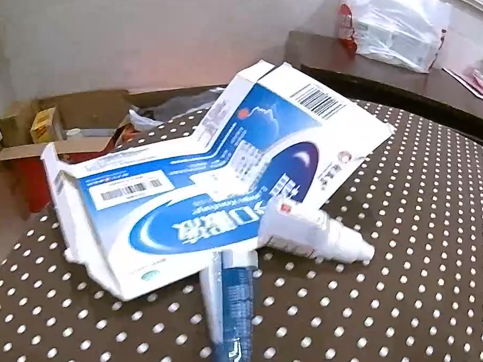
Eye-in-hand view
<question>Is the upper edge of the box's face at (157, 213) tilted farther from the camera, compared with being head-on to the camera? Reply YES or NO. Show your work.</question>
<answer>Normal (right, down, forward): x=0.18, y=-0.81, z=-0.56
Result: YES</answer>
